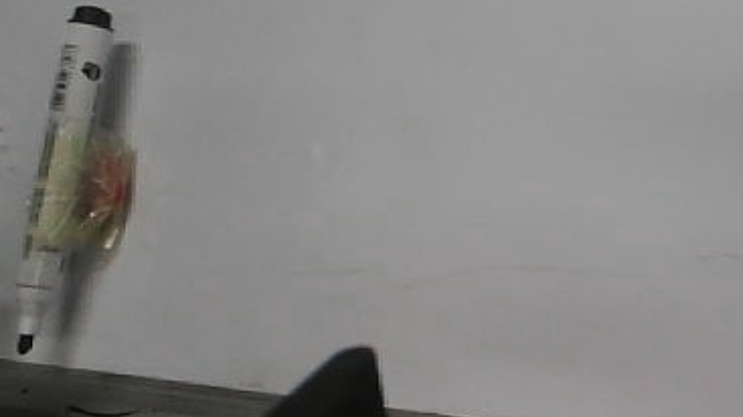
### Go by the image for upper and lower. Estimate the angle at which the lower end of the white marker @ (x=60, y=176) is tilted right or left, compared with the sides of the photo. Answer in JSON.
{"direction": "left", "degrees": 11}

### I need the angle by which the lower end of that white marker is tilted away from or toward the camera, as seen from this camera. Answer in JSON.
{"direction": "toward", "degrees": 4}

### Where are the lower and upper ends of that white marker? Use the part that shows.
(x=25, y=353) and (x=93, y=7)

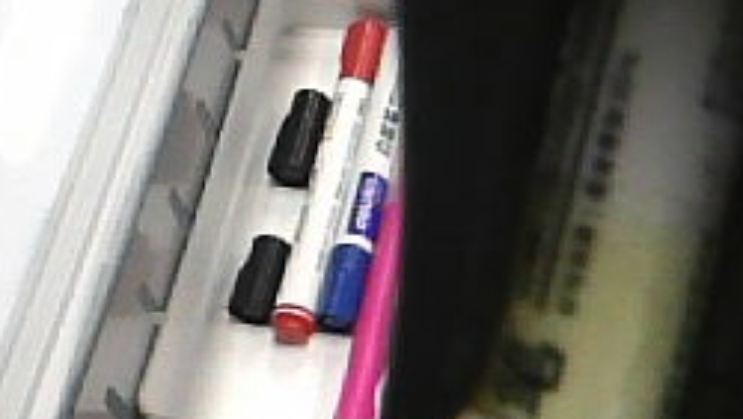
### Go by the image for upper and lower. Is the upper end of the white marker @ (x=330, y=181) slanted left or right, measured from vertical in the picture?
Right.

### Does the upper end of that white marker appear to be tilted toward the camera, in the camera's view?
No.

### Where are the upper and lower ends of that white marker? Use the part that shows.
(x=373, y=17) and (x=287, y=343)

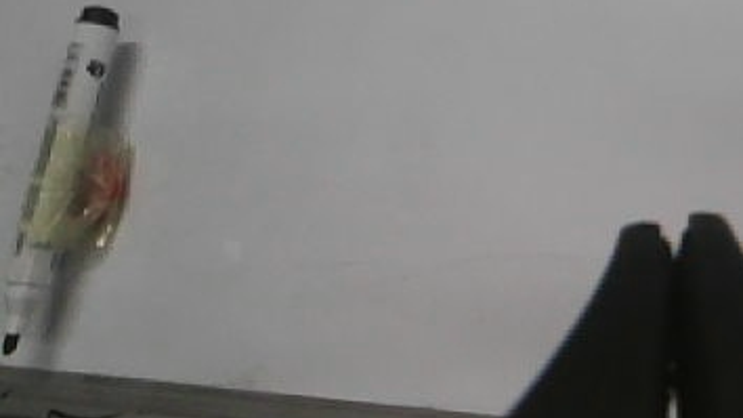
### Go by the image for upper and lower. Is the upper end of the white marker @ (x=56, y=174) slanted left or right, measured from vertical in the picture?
Right.

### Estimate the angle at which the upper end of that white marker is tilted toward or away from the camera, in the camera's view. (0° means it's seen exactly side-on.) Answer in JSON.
{"direction": "away", "degrees": 3}

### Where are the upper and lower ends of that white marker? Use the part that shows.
(x=100, y=7) and (x=11, y=354)

